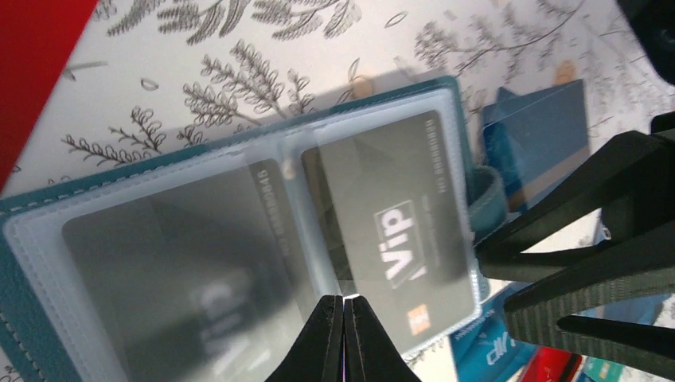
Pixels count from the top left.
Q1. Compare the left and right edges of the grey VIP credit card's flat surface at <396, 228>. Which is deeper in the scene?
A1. The right edge.

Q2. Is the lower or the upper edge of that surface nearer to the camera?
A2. The upper edge.

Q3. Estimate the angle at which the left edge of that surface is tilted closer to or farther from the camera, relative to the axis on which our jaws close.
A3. Closer to the camera by 25°.

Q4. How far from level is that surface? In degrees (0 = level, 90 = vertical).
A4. 5°.

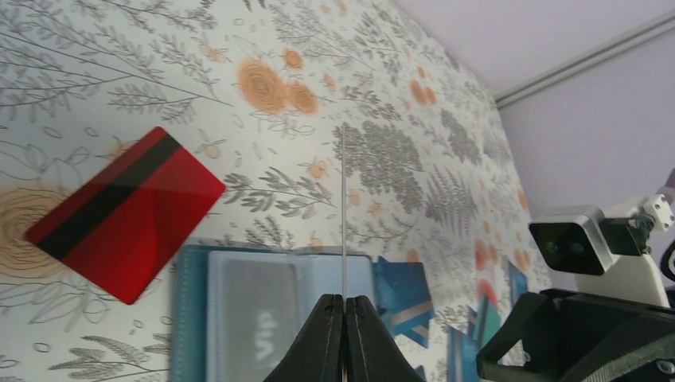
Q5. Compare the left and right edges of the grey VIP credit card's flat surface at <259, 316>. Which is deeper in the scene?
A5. The right edge.

